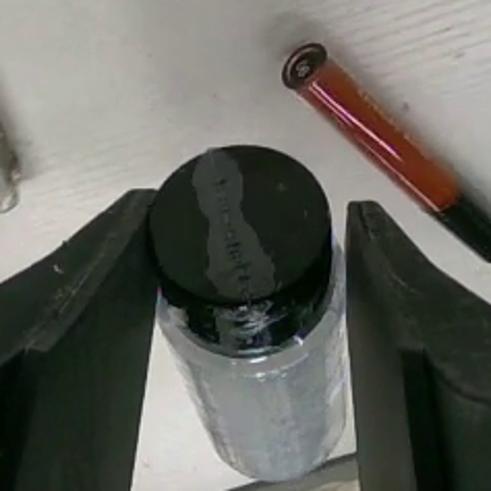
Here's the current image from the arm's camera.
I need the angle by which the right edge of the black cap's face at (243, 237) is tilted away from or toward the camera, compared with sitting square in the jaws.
Toward the camera by 3°
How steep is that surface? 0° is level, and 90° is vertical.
82°
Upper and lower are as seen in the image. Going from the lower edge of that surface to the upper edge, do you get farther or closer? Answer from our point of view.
Farther
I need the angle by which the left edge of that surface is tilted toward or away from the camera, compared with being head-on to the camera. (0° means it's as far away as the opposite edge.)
Away from the camera by 6°
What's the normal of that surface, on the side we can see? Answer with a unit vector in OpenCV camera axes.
[-0.08, -0.50, -0.86]
